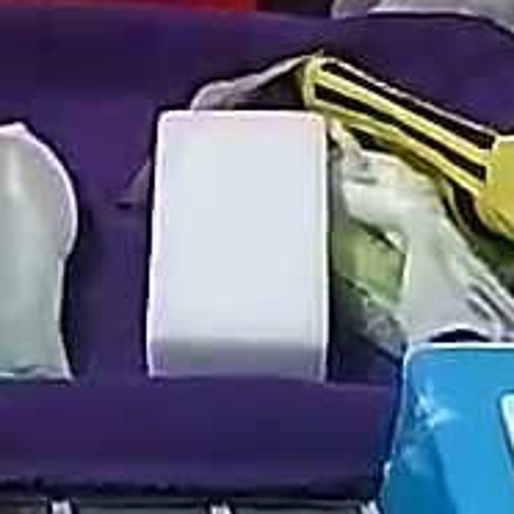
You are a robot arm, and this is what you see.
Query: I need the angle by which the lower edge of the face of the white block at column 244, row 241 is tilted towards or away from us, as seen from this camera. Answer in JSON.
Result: {"direction": "towards", "degrees": 34}
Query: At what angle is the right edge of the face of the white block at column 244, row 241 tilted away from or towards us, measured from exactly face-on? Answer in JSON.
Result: {"direction": "towards", "degrees": 3}
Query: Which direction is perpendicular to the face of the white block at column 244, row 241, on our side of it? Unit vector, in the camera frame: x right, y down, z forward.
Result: x=-0.04, y=-0.55, z=-0.83
